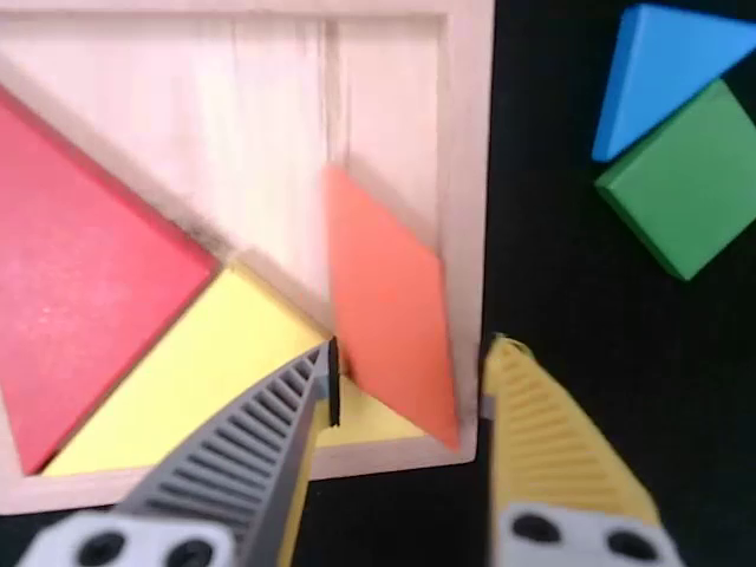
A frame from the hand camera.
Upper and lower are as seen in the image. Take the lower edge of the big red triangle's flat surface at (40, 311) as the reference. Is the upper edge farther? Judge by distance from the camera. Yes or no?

No

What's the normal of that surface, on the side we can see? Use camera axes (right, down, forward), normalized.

(0.11, 0.28, -0.95)

